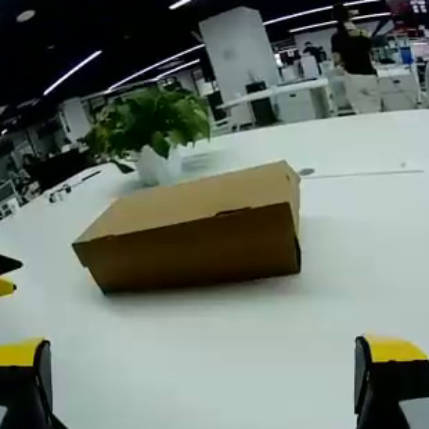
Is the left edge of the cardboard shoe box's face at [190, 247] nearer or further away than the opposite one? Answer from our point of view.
further away
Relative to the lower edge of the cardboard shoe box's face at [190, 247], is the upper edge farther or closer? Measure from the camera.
closer
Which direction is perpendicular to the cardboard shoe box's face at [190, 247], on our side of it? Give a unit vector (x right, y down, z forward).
(-0.18, 0.49, -0.85)
